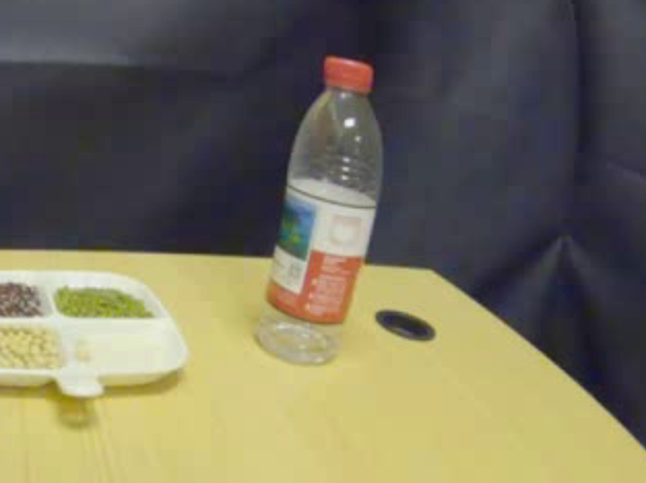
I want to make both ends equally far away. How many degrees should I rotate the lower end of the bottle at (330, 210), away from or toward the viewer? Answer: Turn it 8° toward the viewer.
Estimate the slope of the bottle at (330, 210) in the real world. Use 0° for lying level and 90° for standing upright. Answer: 86°.
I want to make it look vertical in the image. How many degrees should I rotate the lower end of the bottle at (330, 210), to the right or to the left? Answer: Turn it 11° right.
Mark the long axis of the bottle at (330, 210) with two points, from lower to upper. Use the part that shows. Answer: (289, 361) and (350, 59)
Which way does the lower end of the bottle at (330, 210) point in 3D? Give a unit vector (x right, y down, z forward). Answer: x=-0.24, y=0.95, z=0.18
